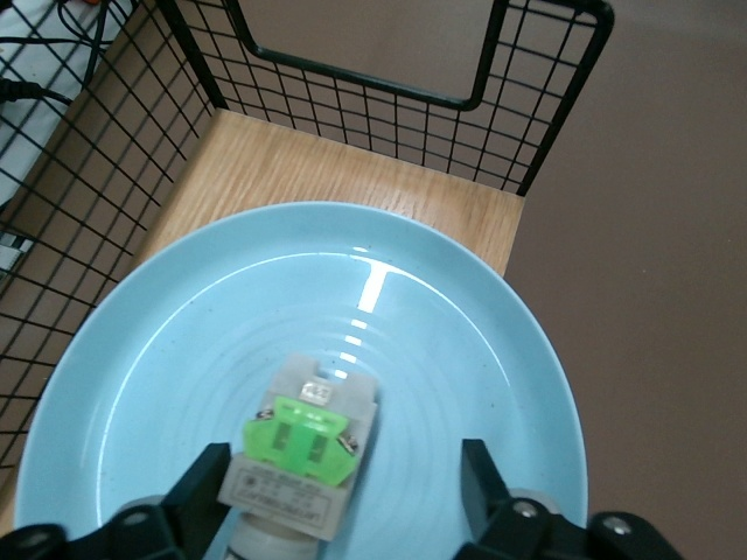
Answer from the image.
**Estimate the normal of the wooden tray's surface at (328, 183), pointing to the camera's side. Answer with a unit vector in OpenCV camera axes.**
(-0.02, -0.32, -0.95)

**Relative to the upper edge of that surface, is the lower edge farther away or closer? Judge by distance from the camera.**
closer

